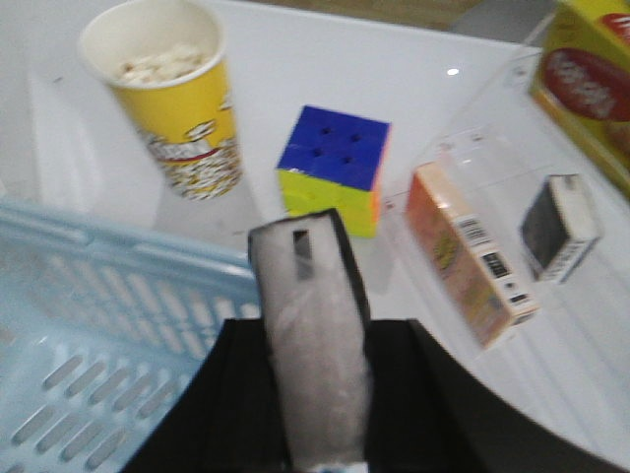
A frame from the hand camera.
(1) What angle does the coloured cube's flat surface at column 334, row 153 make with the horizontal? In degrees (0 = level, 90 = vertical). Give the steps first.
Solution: Normal (right, down, forward): (0.01, -0.52, -0.85)
Up: (0.01, -0.53, -0.85)
Result: 0 degrees
